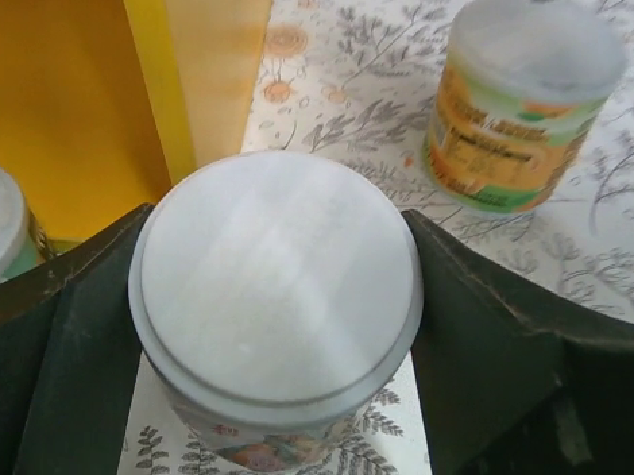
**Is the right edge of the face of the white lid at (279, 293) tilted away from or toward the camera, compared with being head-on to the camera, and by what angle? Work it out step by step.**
Normal (right, down, forward): x=0.07, y=-0.51, z=-0.86
Result: away by 1 deg

